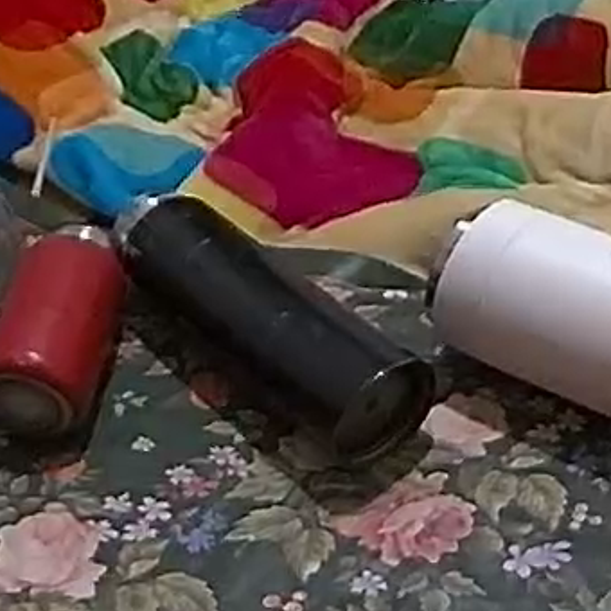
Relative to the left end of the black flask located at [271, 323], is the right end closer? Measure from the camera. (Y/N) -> Y
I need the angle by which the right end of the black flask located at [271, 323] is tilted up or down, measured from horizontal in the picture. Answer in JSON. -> {"direction": "down", "degrees": 39}
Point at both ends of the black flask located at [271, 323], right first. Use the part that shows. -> [414, 435] and [133, 205]
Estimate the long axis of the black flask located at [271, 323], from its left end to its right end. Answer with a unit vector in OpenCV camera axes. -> [0.63, 0.51, -0.59]
